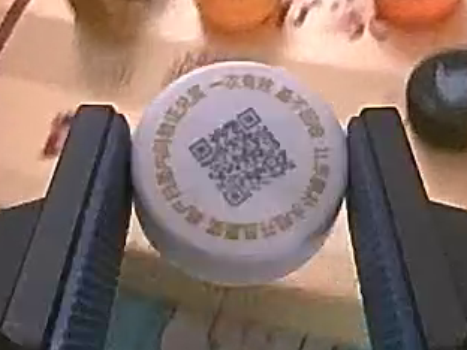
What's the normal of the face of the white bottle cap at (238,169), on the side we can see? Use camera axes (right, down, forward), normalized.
(-0.08, -0.28, -0.96)

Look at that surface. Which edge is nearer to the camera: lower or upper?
The lower edge.

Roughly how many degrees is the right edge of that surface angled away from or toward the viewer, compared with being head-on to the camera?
Toward the viewer by 4 degrees.

